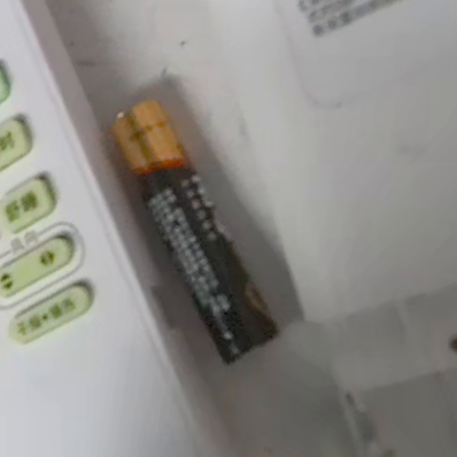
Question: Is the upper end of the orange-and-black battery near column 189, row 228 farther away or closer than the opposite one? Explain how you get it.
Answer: Ends: upper column 129, row 108; lower column 251, row 352
Axis, lower to upper (right, down, forward): (-0.47, -0.87, 0.15)
Result: farther away

